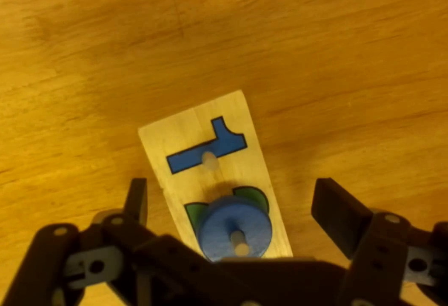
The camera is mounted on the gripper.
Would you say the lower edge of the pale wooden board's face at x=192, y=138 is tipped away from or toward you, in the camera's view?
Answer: Away from me
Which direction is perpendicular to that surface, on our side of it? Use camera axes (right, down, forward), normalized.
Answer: x=0.18, y=0.23, z=-0.96
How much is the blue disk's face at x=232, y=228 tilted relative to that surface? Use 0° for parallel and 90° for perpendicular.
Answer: 2°
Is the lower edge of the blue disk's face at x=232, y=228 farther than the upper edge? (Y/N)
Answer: Y
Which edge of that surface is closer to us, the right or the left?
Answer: The left edge
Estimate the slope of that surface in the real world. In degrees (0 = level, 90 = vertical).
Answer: 3°
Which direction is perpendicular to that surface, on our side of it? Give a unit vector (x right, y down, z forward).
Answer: x=0.17, y=0.21, z=-0.96
